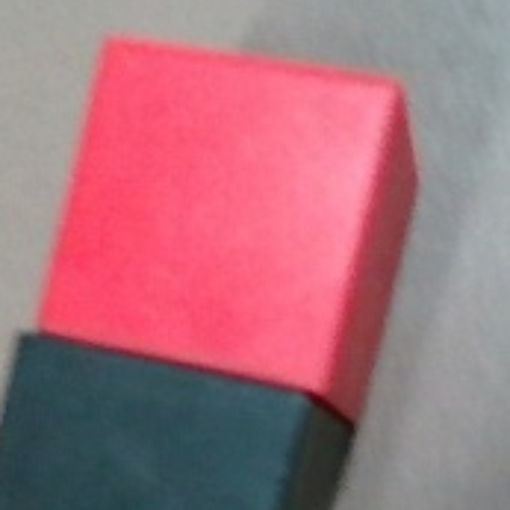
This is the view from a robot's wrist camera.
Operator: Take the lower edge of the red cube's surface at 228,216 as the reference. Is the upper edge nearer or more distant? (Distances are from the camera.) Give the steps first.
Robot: Normal (right, down, forward): [-0.19, -0.27, -0.94]
Result: More distant.
